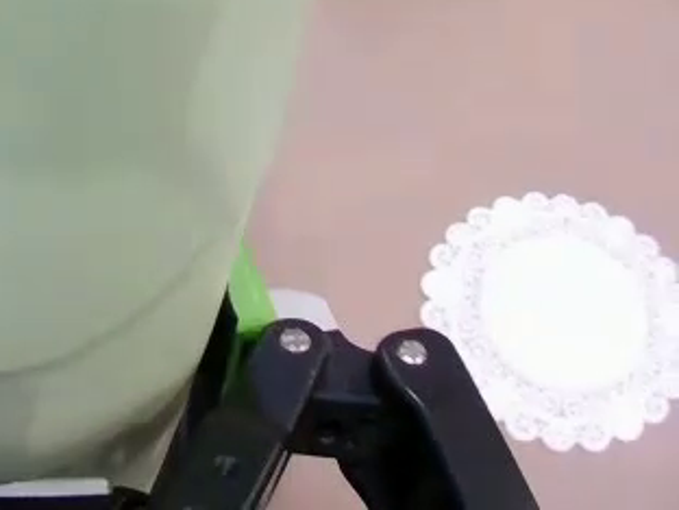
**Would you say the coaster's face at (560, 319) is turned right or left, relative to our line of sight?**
Right

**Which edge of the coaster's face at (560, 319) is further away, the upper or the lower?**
The upper edge

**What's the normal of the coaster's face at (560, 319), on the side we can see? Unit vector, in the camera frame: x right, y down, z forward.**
[0.14, -0.66, -0.74]

